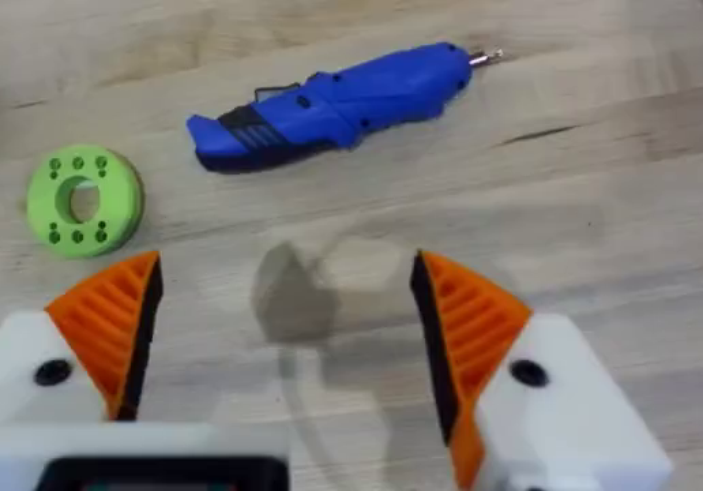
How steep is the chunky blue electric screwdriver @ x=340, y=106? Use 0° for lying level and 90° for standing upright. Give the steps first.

Ends: right x=501, y=52; left x=196, y=154
Axis, left to right (right, down, forward): (0.96, -0.29, 0.03)
Up: (0.01, -0.05, -1.00)
Result: 0°

